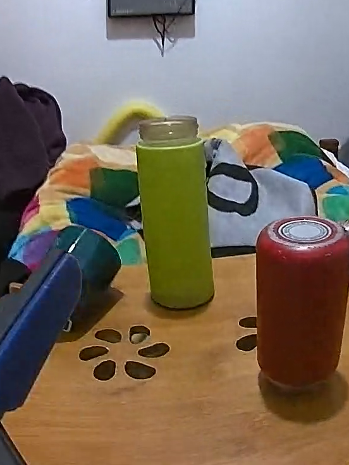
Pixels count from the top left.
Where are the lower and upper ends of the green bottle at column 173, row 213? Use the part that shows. column 185, row 309 and column 164, row 117
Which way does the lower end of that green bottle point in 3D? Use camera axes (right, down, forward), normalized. (0.10, 0.91, 0.40)
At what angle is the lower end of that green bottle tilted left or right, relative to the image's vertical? 6 degrees right
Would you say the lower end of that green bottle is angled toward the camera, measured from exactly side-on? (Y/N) N
